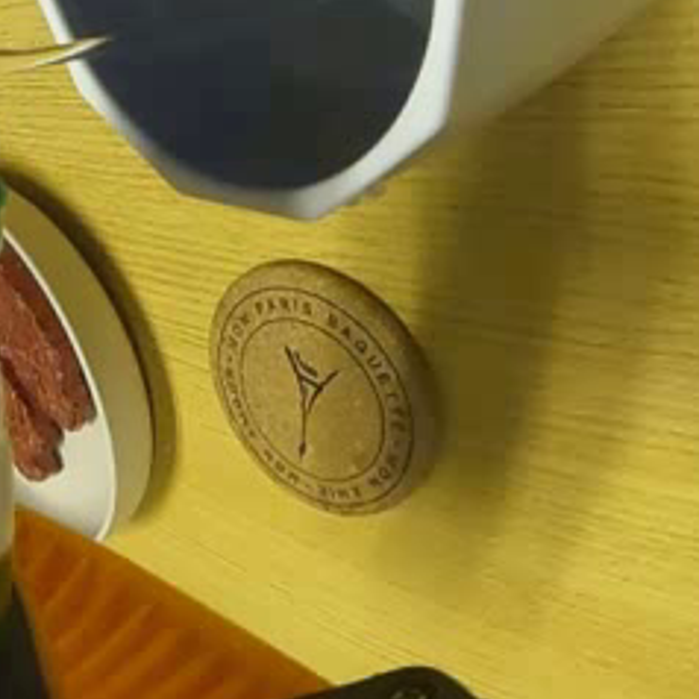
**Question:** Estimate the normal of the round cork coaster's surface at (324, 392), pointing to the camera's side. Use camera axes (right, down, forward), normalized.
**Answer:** (-0.66, 0.37, -0.65)

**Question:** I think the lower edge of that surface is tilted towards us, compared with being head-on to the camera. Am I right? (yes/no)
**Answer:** no

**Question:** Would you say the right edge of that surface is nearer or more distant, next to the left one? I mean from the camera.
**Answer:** nearer

